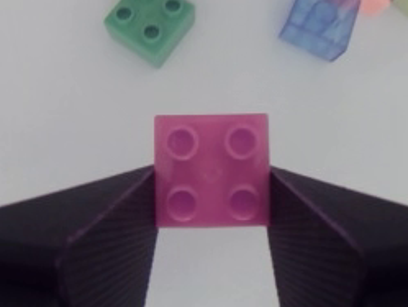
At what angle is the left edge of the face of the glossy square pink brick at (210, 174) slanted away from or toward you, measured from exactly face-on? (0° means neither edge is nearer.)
2° away.
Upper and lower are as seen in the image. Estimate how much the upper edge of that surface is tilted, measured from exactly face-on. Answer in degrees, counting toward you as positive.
7
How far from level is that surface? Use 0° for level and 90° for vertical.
10°.
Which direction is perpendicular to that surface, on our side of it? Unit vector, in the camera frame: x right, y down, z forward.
[-0.06, 0.07, -1.00]
